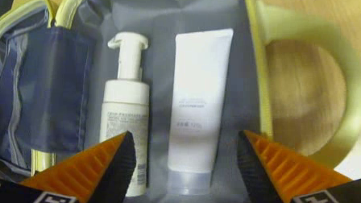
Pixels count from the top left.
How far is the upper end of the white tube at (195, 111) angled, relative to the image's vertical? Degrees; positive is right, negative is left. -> 4
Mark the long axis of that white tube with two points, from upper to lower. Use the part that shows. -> (200, 27) and (188, 194)
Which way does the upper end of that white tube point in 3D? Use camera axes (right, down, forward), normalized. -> [0.07, -1.00, 0.02]
